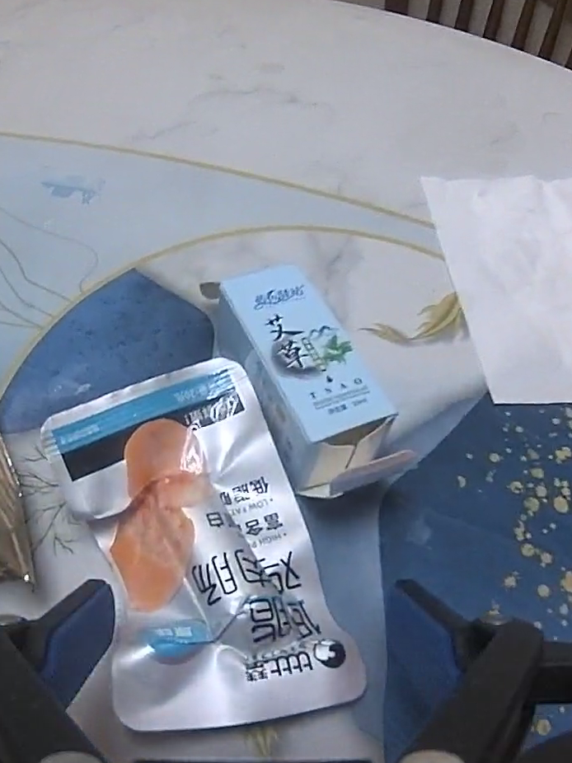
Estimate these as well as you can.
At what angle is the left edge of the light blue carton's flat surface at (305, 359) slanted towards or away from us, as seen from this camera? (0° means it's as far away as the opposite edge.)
8° towards
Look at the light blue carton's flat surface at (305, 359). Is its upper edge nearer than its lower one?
no
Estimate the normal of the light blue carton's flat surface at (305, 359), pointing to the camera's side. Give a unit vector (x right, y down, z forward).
(0.08, -0.60, -0.79)
